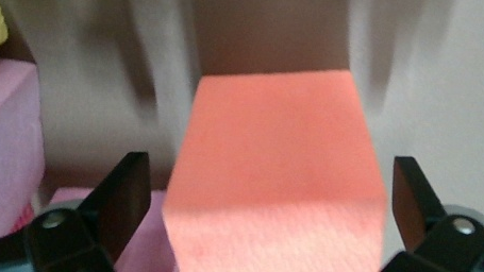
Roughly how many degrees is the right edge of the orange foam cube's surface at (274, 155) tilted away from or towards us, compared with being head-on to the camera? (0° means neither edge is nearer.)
towards by 6°

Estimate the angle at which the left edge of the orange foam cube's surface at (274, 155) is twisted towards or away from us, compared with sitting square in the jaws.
away by 1°

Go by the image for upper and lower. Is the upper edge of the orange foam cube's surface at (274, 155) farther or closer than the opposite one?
farther

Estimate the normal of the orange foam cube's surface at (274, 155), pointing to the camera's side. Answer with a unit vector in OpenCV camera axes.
(-0.11, -0.74, -0.66)

